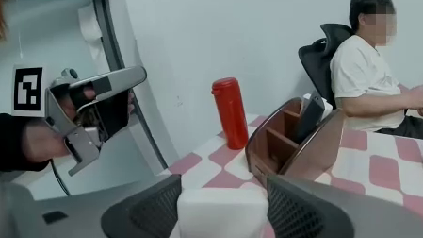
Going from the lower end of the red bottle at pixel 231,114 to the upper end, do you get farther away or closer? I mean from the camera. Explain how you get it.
Ends: upper 223,78; lower 239,150
Axis, lower to upper (right, down, forward): [-0.25, -0.89, -0.39]
Result: closer
